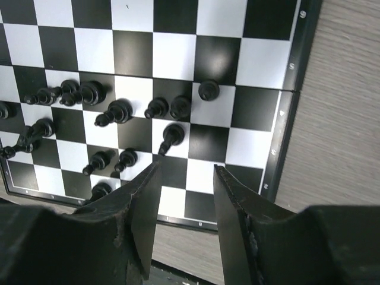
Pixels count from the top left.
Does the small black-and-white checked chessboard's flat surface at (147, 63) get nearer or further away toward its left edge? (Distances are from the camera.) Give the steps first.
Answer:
Normal (right, down, forward): x=-0.18, y=0.36, z=-0.91
Result: Further away
